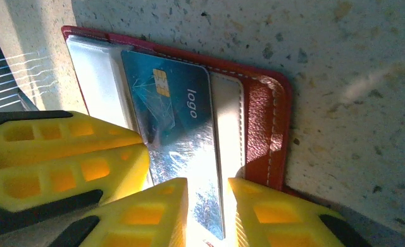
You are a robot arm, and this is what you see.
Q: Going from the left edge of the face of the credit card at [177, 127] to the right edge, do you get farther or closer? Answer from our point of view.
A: closer
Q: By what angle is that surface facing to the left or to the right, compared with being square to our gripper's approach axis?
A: to the left by 42°
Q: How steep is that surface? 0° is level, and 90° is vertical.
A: 2°
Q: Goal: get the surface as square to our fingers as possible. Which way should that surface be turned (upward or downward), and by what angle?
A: turn it upward by 3°
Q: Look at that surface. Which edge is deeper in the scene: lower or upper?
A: the lower edge
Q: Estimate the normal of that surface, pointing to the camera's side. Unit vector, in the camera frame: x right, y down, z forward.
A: [-0.67, 0.44, -0.60]
